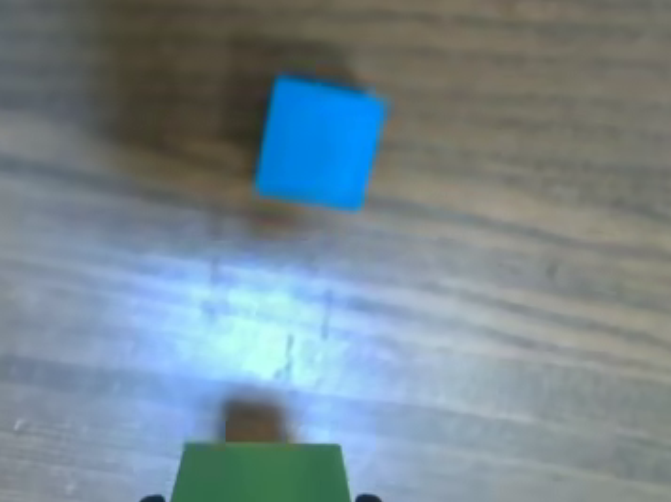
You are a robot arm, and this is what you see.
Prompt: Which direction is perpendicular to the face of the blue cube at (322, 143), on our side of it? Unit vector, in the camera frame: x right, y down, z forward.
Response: [0.10, 0.12, -0.99]

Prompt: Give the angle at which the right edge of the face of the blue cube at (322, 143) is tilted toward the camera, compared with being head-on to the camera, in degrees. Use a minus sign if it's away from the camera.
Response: -5

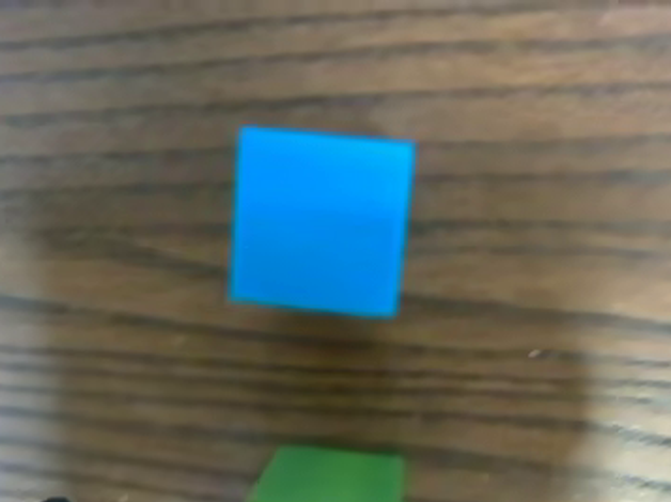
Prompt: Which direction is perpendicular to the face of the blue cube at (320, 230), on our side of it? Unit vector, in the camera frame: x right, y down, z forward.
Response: [-0.13, -0.02, -0.99]

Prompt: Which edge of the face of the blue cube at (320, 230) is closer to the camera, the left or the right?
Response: right

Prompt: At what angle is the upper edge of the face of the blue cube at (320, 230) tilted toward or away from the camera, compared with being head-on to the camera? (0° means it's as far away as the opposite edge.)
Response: away by 3°

